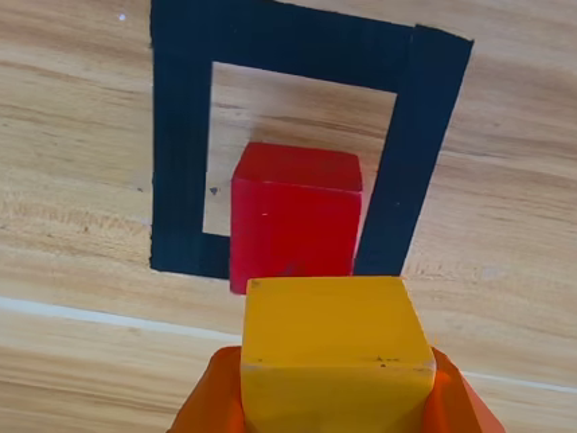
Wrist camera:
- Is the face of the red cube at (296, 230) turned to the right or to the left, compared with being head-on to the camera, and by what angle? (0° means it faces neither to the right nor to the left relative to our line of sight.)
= Left by 3 degrees.
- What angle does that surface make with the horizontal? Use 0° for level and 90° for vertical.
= 1 degree.
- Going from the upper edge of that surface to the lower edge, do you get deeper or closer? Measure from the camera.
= Deeper.
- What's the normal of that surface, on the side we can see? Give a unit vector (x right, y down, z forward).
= x=-0.07, y=0.38, z=-0.92
